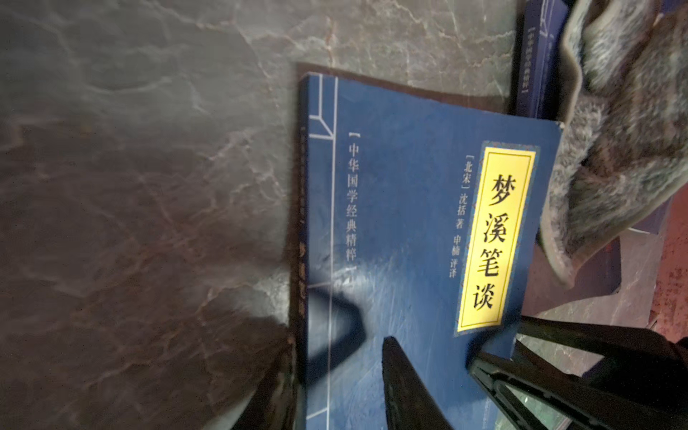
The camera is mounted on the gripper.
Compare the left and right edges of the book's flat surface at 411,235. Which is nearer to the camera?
left
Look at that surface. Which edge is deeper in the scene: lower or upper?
lower
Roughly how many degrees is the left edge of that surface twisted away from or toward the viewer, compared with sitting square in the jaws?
toward by 23°
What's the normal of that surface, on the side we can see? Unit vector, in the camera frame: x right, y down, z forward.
[0.40, 0.18, -0.90]
